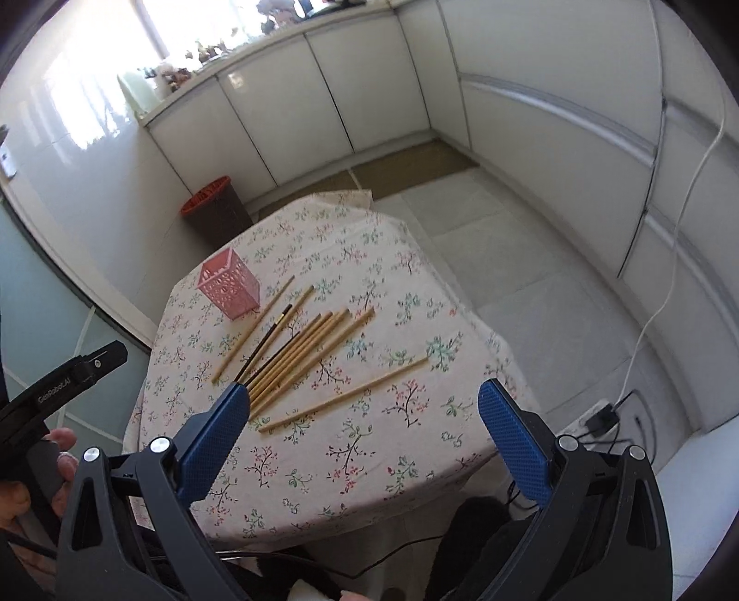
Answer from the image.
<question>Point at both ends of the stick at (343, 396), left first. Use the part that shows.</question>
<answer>(257, 431) and (427, 357)</answer>
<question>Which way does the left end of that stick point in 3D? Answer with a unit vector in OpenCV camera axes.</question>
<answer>(-0.90, 0.43, -0.02)</answer>
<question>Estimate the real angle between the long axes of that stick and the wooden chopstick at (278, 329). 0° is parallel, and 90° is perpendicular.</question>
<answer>35 deg</answer>
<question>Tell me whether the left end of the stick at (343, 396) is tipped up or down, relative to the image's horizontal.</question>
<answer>down</answer>
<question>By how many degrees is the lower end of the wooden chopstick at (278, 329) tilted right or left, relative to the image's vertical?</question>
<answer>left by 38 deg</answer>
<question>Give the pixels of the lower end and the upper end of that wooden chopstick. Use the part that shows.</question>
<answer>(244, 373) and (313, 286)</answer>
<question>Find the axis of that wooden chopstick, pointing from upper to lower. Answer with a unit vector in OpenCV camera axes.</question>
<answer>(-0.54, 0.75, -0.38)</answer>
